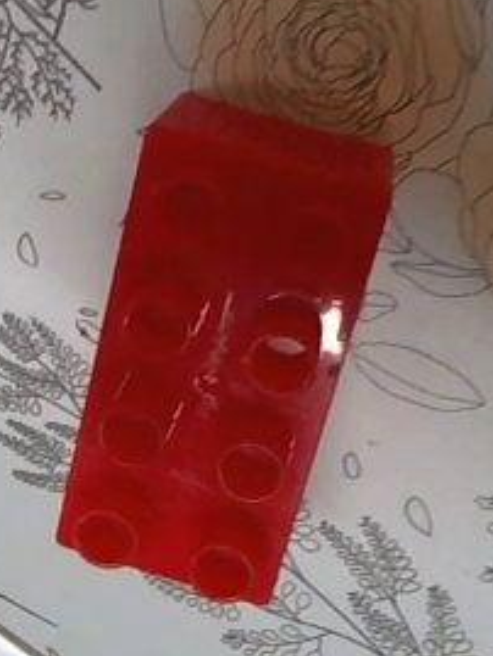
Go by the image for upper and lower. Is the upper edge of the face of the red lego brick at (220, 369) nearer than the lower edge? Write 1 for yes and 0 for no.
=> 1
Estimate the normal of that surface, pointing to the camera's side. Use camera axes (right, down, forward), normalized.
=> [-0.16, 0.43, -0.89]
